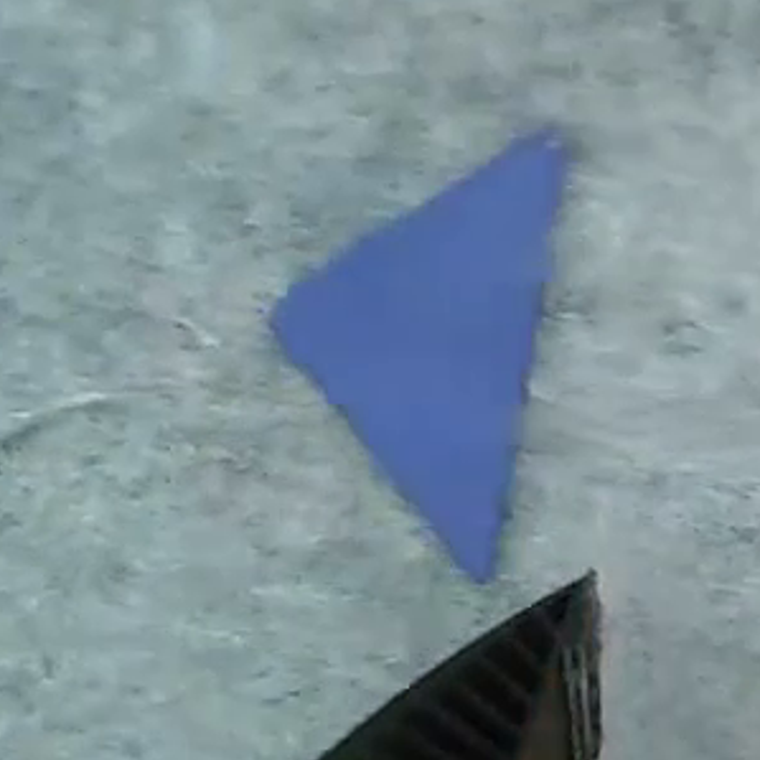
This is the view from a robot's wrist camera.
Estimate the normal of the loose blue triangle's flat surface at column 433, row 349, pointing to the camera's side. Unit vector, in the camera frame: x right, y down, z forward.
[-0.23, 0.37, -0.90]
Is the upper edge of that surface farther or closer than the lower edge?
Closer
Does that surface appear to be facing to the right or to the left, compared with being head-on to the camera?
To the left
